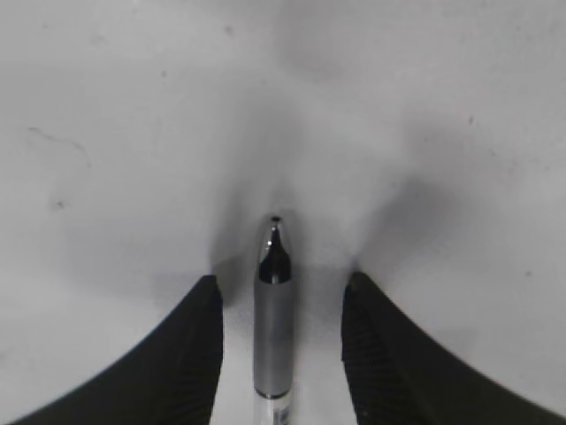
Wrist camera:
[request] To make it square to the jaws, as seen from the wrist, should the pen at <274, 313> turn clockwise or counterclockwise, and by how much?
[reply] 0 degrees
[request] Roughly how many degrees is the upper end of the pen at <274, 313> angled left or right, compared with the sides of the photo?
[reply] 0 degrees
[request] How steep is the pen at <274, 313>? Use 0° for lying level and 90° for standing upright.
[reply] 6 degrees
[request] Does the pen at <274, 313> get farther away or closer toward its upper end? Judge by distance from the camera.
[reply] closer
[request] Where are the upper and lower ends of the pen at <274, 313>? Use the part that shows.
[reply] <274, 216> and <274, 424>
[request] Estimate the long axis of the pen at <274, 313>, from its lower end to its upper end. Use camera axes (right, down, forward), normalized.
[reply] x=0.00, y=-0.92, z=-0.38
